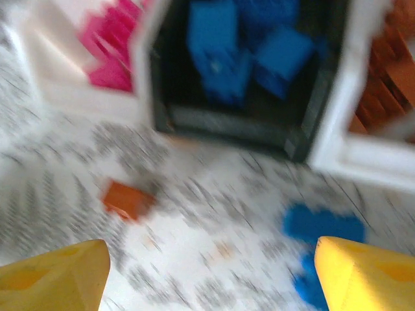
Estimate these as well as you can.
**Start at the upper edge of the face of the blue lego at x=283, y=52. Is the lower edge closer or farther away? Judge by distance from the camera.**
closer

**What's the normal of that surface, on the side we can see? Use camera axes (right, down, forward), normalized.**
(-0.16, -0.26, -0.95)

